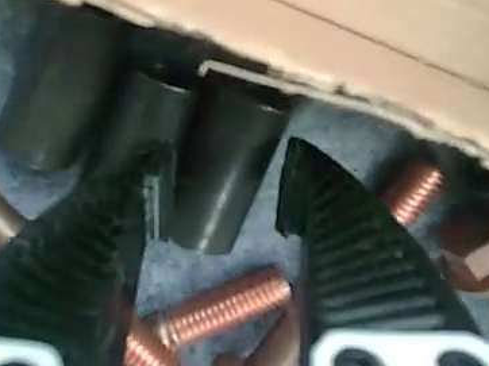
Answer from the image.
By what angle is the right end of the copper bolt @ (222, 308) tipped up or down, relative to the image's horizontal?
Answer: 24 degrees up.
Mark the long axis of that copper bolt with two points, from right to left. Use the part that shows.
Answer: (287, 279) and (154, 338)
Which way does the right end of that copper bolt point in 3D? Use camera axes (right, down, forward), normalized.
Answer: (0.92, -0.39, 0.02)
